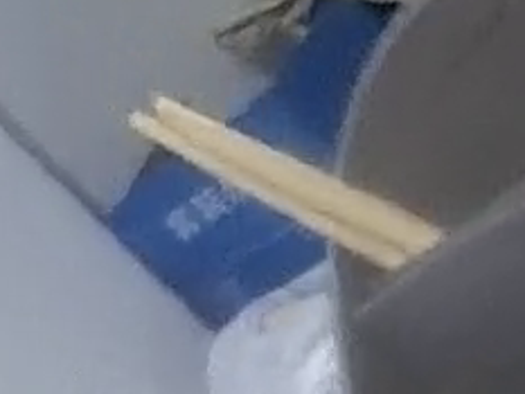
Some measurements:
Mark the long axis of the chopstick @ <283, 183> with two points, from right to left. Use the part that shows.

<430, 258> and <136, 108>

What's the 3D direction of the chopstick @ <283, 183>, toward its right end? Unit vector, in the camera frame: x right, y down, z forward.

(0.89, 0.45, -0.07)

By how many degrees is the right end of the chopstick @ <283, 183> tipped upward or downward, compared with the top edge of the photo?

27° downward

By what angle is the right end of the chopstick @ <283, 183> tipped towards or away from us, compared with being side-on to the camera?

4° towards us

